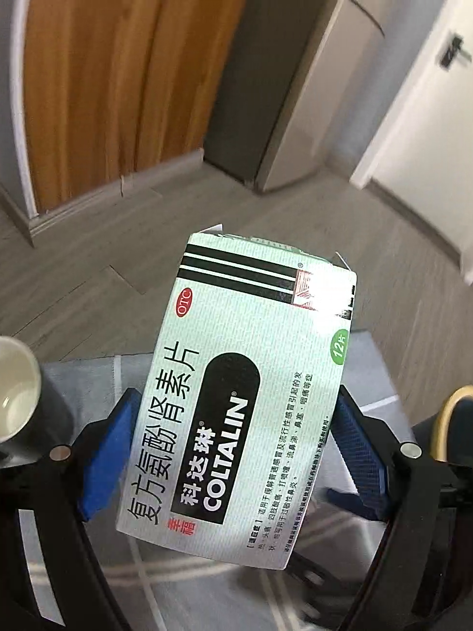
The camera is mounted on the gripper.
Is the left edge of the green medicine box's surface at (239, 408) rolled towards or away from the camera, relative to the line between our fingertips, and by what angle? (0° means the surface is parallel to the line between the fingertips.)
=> 1 deg away
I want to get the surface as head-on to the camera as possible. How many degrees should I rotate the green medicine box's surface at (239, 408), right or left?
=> 0 deg
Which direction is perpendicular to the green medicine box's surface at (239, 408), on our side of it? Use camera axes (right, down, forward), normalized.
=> x=0.00, y=-0.20, z=-0.98
